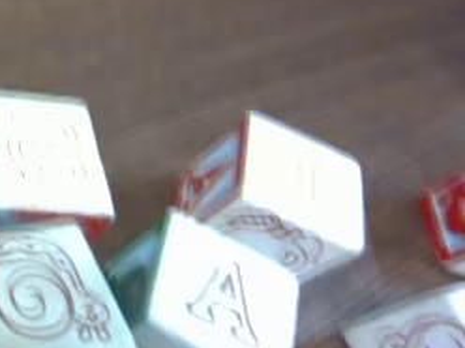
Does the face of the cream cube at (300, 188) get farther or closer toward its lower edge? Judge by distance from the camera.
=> Closer.
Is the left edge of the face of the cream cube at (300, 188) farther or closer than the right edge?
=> Closer.
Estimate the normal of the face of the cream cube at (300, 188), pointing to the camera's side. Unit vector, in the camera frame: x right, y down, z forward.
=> x=0.52, y=-0.56, z=-0.64
